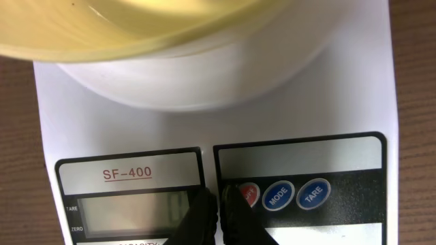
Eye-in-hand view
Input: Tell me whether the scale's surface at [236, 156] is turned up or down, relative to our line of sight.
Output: Down.
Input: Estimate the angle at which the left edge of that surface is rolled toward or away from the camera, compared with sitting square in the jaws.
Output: 5° away.
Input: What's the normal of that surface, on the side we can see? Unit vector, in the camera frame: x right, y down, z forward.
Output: x=-0.09, y=0.13, z=-0.99
